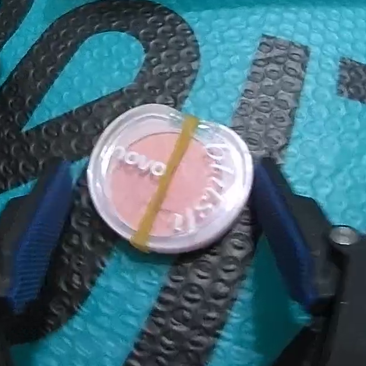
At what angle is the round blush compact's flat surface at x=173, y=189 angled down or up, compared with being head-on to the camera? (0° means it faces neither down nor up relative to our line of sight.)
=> 11 degrees up
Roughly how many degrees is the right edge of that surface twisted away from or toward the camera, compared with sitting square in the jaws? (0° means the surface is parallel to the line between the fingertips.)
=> 9 degrees toward
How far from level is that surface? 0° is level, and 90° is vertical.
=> 10 degrees
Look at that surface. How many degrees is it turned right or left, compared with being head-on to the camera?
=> 7 degrees left
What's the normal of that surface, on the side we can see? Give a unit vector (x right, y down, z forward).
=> [-0.10, -0.20, -0.97]
